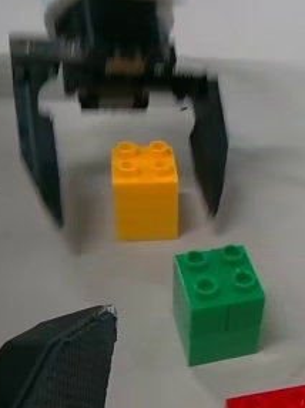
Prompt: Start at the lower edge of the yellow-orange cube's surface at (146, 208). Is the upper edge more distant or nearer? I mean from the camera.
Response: nearer

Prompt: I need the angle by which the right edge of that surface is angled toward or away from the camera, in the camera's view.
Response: 5 degrees away from the camera

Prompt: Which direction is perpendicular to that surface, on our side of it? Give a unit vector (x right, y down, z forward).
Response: (0.08, 0.59, -0.80)

